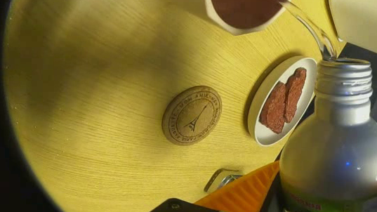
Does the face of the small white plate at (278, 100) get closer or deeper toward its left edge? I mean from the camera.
closer

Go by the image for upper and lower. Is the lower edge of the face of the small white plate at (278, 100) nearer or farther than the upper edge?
farther

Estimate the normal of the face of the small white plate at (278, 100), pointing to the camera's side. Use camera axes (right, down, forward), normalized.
(0.55, 0.40, -0.74)

